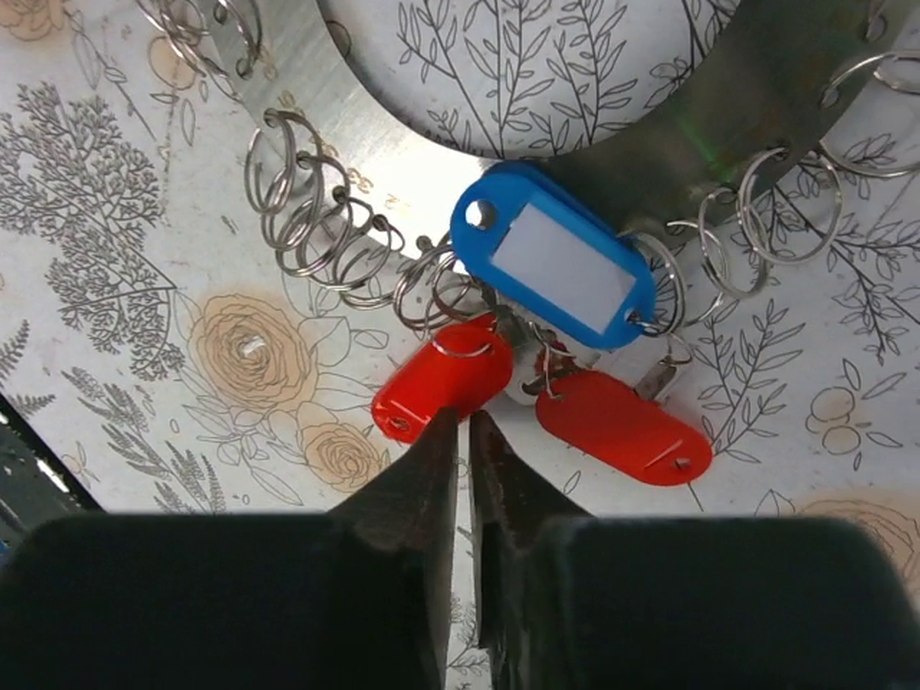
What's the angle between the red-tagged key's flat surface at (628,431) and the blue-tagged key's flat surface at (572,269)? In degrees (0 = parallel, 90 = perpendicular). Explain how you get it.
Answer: Normal (right, down, forward): (-0.16, 0.43, -0.89)
Other normal: (0.14, 0.17, -0.98)
Result: 24 degrees
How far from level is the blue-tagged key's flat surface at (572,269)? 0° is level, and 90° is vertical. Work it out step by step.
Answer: Normal (right, down, forward): (0.14, 0.17, -0.98)
Up: (-0.24, 0.43, -0.87)
Result: 27 degrees
